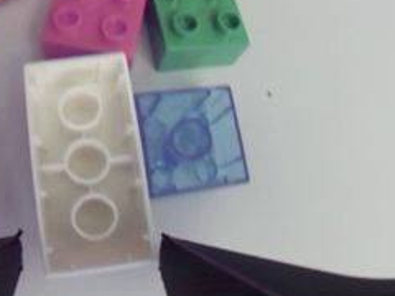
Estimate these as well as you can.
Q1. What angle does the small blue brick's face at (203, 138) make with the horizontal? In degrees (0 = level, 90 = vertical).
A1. 2°

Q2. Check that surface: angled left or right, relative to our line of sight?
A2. Right

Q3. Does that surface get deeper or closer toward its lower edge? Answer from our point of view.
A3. Closer

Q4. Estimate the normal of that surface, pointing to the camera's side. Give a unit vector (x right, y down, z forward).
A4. [0.25, -0.20, -0.95]

